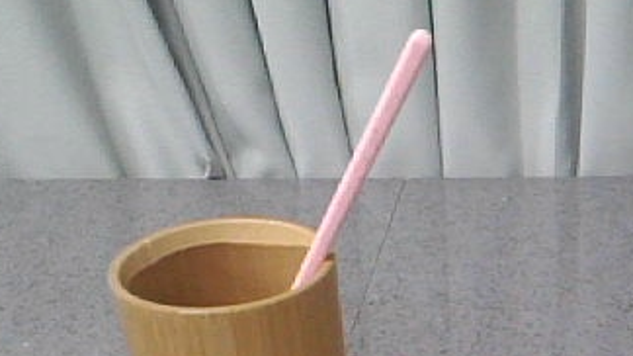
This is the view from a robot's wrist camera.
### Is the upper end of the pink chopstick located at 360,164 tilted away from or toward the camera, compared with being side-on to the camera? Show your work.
Ends: upper 425,30; lower 298,290
Axis, lower to upper (right, down, forward): x=0.41, y=-0.84, z=-0.35
Result: Toward the camera.

